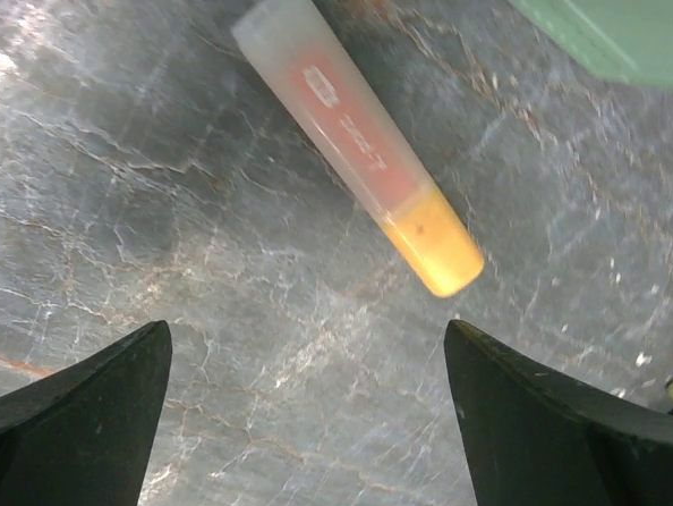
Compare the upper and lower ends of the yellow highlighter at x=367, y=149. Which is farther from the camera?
the lower end

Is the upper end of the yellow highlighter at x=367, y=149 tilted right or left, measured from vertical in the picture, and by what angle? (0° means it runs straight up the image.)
36 deg left

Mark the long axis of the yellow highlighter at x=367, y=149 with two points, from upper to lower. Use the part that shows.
x=259, y=2 and x=467, y=285

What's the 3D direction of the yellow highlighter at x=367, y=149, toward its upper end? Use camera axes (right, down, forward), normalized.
[-0.59, -0.68, -0.43]

